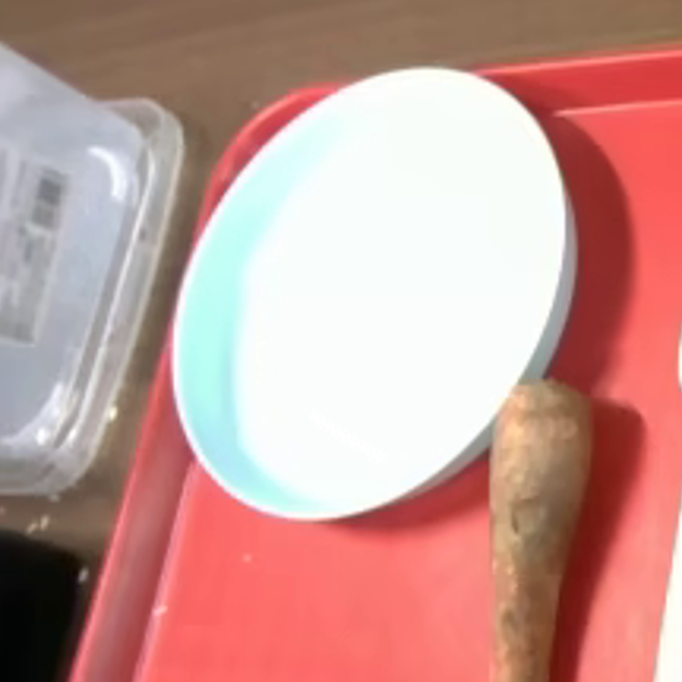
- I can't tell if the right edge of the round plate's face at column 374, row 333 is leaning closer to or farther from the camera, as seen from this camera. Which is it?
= closer to the camera
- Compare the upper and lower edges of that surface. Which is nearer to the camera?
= the lower edge
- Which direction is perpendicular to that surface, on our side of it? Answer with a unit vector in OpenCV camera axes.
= (-0.71, -0.32, -0.62)
